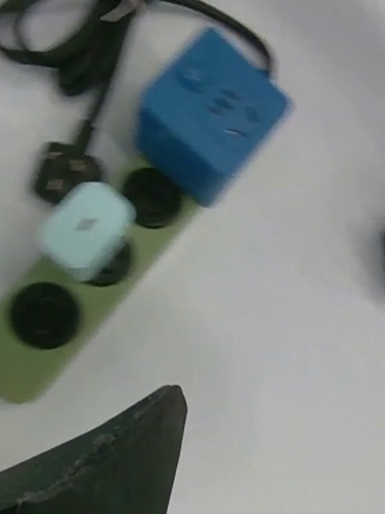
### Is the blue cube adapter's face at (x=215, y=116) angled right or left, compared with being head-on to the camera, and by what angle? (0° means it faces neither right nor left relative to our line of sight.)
Right by 10 degrees

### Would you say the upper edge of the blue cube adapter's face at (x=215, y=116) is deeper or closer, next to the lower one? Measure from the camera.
Deeper

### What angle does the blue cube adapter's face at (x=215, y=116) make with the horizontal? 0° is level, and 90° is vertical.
3 degrees

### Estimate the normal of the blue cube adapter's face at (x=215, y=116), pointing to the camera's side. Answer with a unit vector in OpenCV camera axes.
[0.11, -0.18, -0.98]

